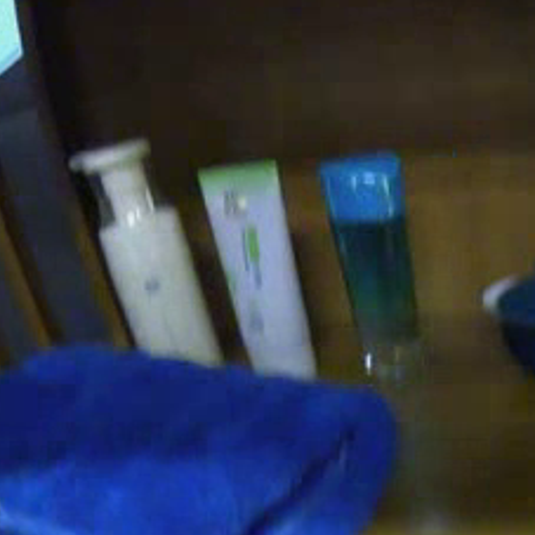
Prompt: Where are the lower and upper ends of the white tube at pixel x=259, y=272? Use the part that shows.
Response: x=289, y=382 and x=232, y=163

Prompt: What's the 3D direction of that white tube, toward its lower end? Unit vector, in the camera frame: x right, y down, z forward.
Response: (0.23, 0.96, 0.17)

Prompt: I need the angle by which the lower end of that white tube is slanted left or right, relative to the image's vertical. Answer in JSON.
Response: {"direction": "right", "degrees": 15}

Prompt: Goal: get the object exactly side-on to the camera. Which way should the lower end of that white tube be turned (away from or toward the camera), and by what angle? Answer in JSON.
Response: {"turn": "toward", "degrees": 10}

